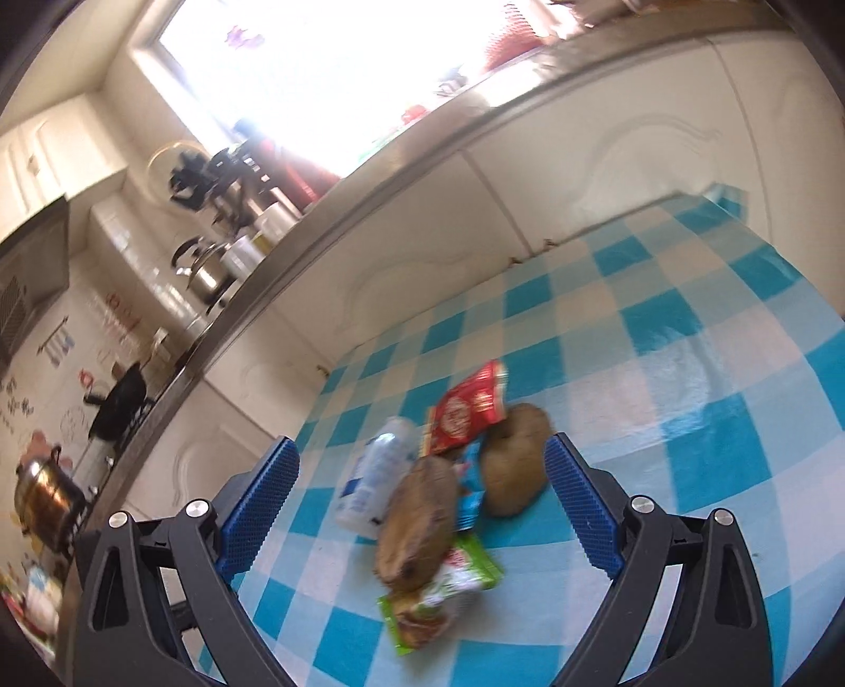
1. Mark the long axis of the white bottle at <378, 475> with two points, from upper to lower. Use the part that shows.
<408, 420> and <348, 530>
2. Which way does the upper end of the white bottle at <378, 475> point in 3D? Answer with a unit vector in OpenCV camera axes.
[0.36, -0.58, 0.73]
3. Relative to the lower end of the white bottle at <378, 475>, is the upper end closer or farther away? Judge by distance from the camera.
Farther away
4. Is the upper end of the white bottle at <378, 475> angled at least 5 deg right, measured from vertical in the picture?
Yes
